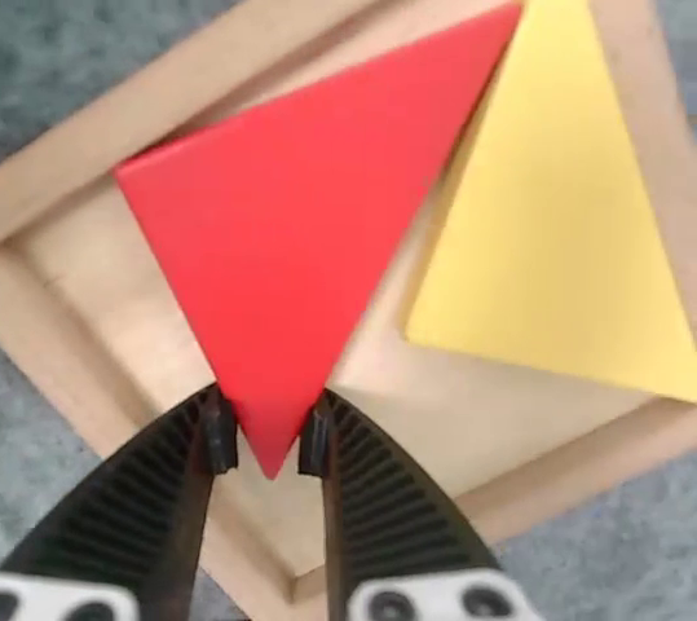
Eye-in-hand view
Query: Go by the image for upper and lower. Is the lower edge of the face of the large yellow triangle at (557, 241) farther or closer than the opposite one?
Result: farther
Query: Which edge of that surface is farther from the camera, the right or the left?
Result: right
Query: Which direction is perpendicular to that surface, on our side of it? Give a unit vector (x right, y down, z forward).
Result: [0.18, 0.37, -0.91]
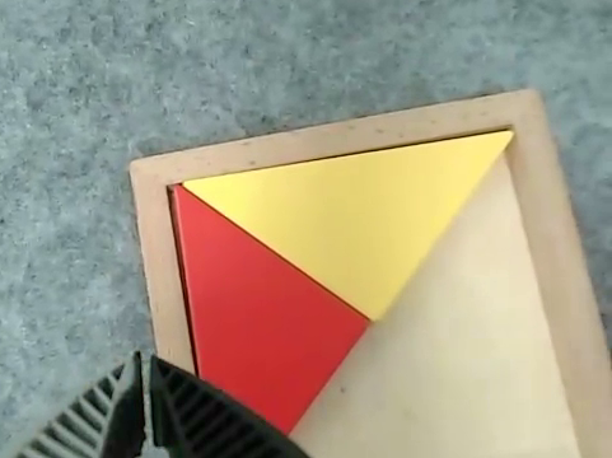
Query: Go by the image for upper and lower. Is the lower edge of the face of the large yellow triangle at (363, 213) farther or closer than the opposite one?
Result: closer
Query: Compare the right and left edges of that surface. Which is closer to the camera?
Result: left
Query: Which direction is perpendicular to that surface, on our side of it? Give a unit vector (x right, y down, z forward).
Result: [0.12, -0.26, -0.96]
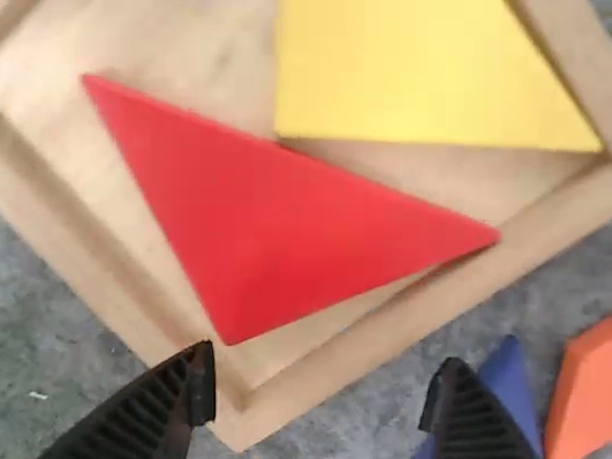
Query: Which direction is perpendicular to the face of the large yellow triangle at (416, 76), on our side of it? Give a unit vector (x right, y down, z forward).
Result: [0.05, 0.23, -0.97]
